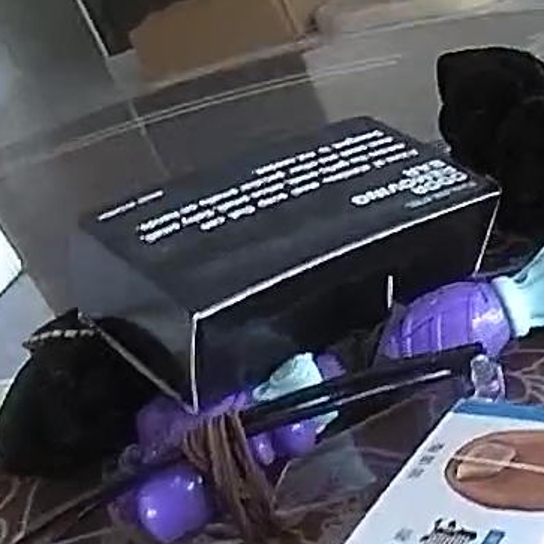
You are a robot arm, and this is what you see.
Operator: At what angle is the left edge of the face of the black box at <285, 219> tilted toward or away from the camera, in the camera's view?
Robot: 3 degrees toward the camera
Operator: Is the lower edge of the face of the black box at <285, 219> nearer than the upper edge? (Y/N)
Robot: Y
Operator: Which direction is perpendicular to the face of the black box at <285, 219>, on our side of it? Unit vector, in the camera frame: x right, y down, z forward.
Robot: x=0.01, y=-0.82, z=-0.57
